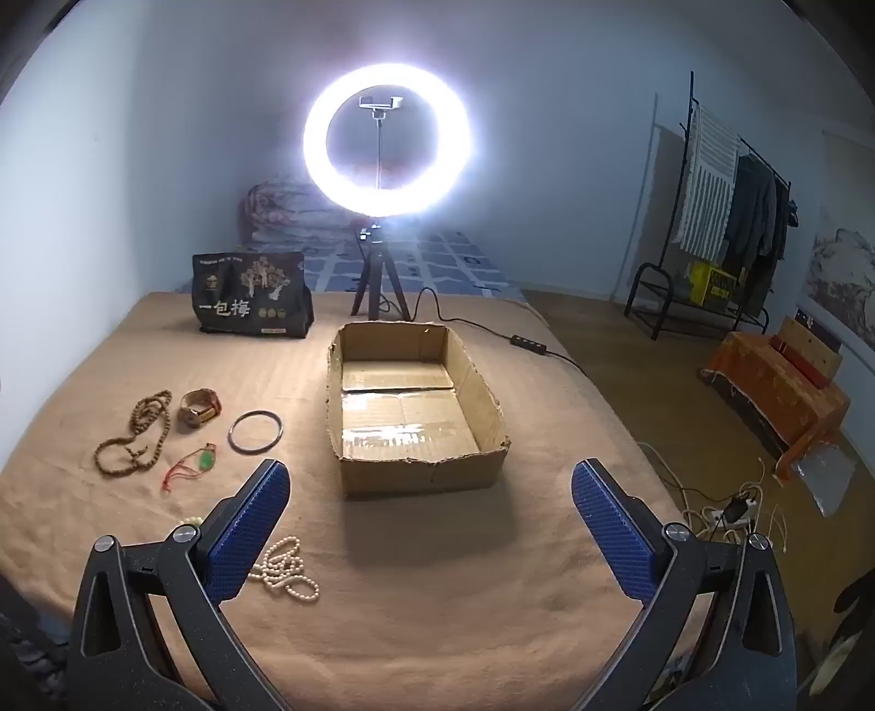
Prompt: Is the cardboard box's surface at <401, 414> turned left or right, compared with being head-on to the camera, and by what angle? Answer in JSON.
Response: {"direction": "right", "degrees": 6}

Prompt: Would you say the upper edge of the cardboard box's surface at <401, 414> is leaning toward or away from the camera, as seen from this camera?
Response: Away

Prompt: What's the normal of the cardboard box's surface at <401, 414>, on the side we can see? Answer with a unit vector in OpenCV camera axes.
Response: (0.13, -0.85, -0.52)

